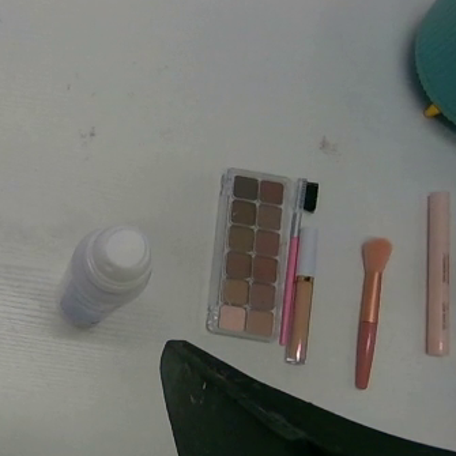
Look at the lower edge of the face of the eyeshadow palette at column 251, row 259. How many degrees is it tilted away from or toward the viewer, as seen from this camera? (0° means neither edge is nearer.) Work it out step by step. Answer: Normal (right, down, forward): x=0.36, y=-0.28, z=-0.89
Result: 14° toward the viewer
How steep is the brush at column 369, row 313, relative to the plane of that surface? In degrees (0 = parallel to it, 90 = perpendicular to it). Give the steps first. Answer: Ends: lower column 361, row 388; upper column 377, row 238
Axis, upper to lower (right, down, forward): x=-0.13, y=0.93, z=-0.35
Other normal: x=0.36, y=-0.28, z=-0.89
Result: 0°
